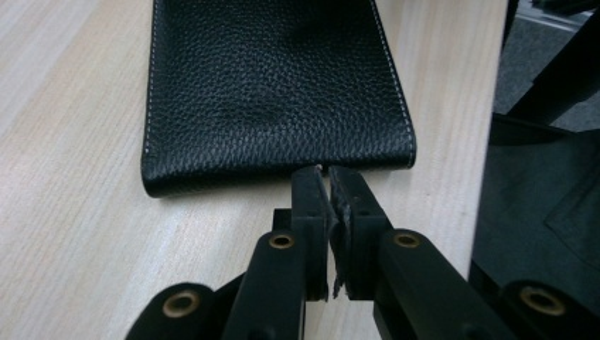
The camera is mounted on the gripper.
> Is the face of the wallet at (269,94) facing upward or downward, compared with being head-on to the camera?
Up
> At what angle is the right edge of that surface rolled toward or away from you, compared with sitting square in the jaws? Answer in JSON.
{"direction": "away", "degrees": 1}
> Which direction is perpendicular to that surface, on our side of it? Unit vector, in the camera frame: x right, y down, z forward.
x=0.02, y=-0.38, z=-0.93
